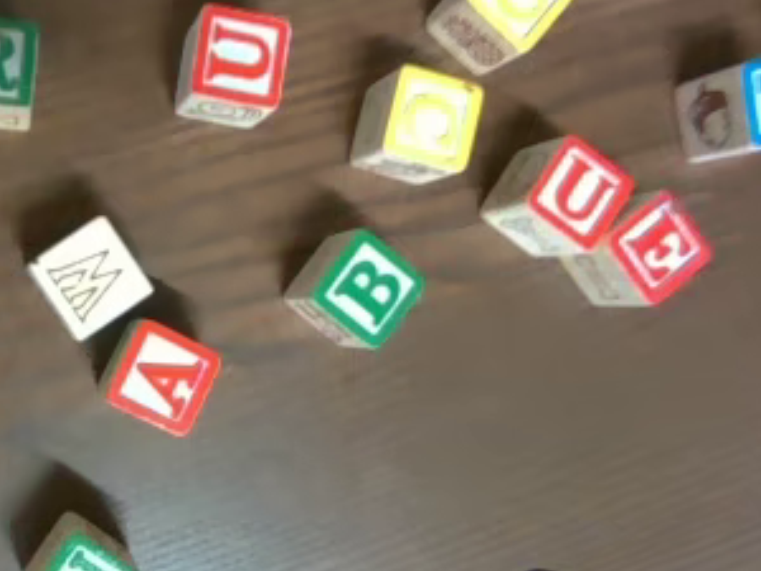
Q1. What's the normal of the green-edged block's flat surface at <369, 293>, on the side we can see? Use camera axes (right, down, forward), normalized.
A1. x=0.41, y=0.00, z=-0.91

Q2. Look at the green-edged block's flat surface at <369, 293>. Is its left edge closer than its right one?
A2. Yep.

